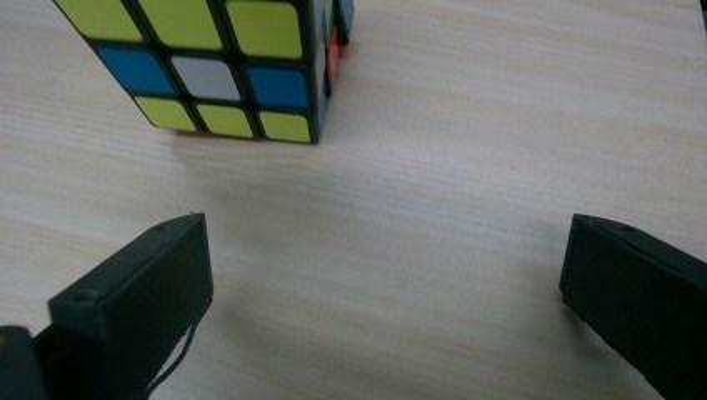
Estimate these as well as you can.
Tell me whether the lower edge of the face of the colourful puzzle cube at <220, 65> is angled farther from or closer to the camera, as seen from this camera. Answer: Farther from the camera
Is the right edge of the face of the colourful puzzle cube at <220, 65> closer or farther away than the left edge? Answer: Closer
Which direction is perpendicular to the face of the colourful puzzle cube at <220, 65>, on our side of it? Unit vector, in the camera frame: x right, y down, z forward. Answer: (-0.10, 0.91, -0.39)
